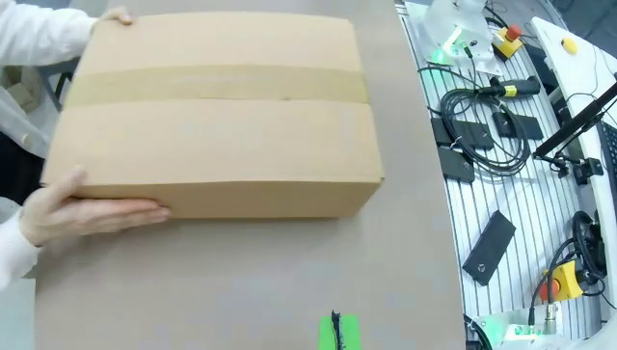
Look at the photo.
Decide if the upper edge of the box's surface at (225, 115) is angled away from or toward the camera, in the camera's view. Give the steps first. Normal (right, down, forward): [0.15, -0.41, -0.90]
Result: away
